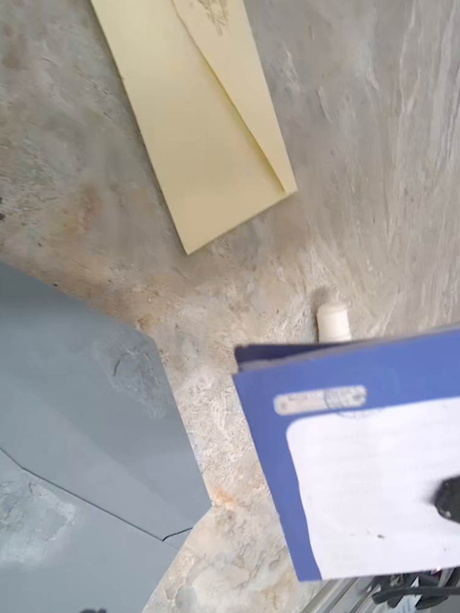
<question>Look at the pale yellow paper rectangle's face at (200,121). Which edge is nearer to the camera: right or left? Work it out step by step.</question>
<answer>Normal (right, down, forward): x=0.66, y=-0.04, z=-0.75
Result: left</answer>
